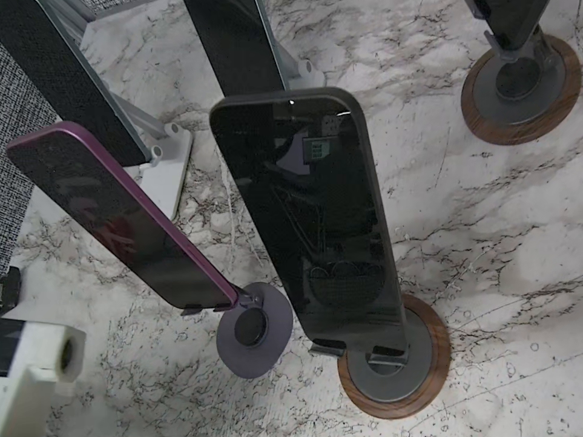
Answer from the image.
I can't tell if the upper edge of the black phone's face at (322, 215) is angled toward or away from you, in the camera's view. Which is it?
Toward.

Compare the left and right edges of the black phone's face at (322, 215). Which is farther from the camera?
Left.

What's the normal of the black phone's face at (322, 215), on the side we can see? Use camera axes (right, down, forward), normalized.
[-0.39, 0.59, -0.70]

